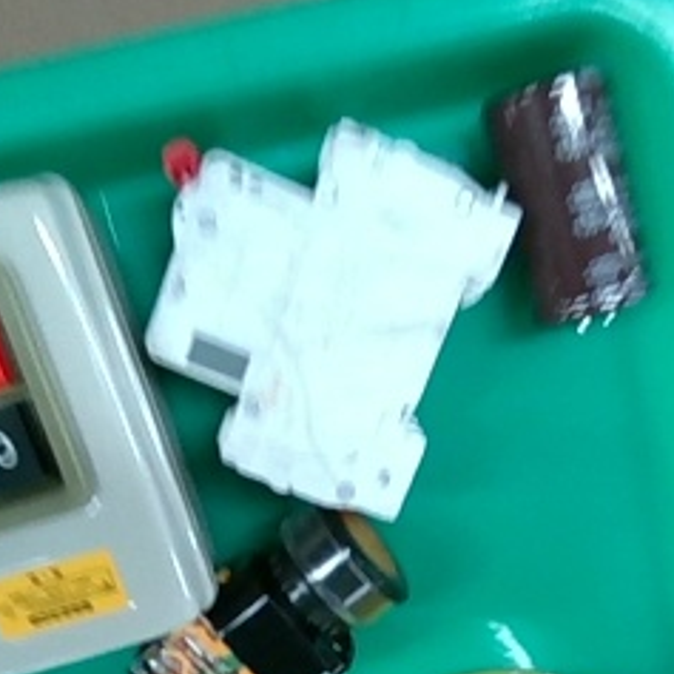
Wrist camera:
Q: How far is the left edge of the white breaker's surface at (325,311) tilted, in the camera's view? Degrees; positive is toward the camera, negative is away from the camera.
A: 1
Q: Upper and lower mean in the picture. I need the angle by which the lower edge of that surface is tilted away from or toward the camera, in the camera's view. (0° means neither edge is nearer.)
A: away by 2 degrees
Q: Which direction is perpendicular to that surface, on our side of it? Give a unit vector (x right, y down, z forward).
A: (0.03, 0.05, -1.00)
